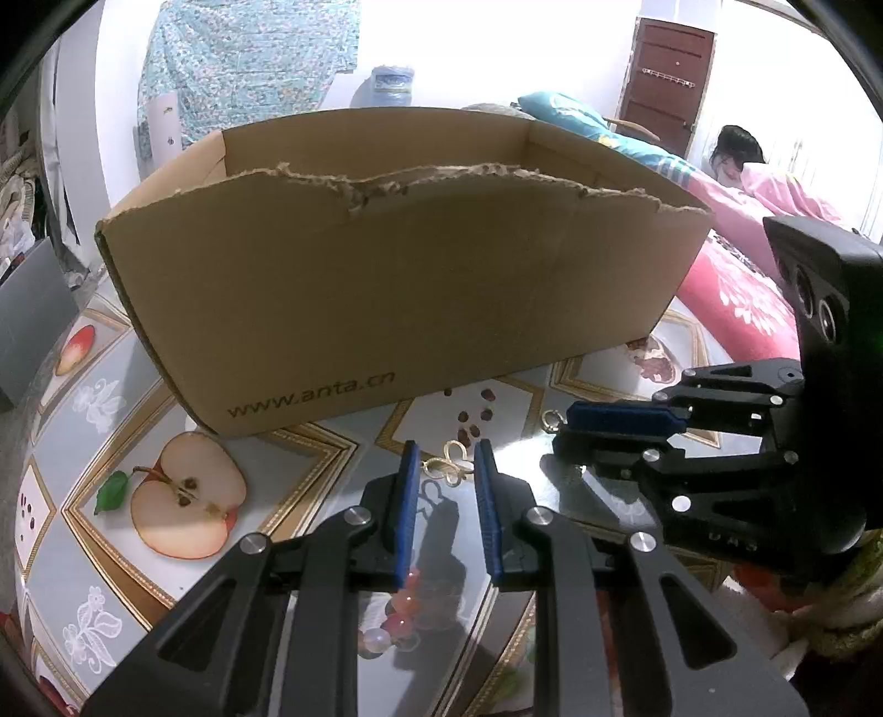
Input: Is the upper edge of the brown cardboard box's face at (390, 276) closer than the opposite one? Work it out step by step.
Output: Normal (right, down, forward): x=0.36, y=0.72, z=-0.59
Result: yes
